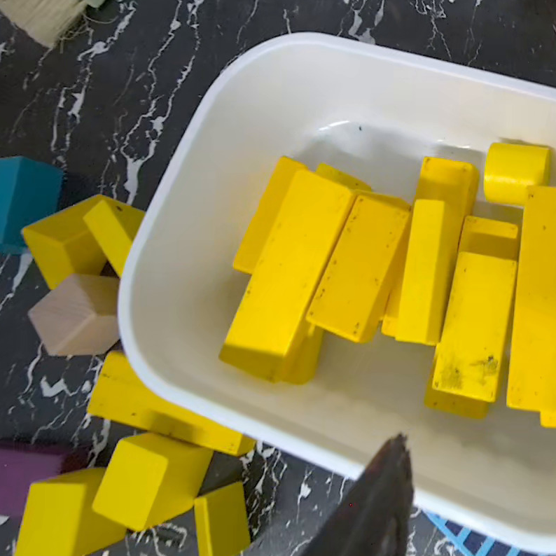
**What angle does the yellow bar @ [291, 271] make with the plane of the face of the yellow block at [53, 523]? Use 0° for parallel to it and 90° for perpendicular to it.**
6 deg

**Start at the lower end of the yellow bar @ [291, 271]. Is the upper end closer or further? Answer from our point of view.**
closer

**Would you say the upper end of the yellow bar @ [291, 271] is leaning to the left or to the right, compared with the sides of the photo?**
right

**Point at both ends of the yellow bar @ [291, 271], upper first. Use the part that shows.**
[325, 177] and [253, 376]

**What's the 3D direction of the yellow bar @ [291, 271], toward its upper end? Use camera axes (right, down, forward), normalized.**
x=0.30, y=-0.93, z=-0.22

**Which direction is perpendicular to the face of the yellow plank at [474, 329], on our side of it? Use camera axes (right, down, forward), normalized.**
x=-0.56, y=-0.13, z=-0.82

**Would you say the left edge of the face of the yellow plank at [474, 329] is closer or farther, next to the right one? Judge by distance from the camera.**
farther

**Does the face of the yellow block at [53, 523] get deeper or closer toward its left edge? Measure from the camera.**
deeper

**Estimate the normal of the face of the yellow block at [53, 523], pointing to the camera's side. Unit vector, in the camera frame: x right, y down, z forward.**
x=-0.54, y=-0.09, z=-0.84

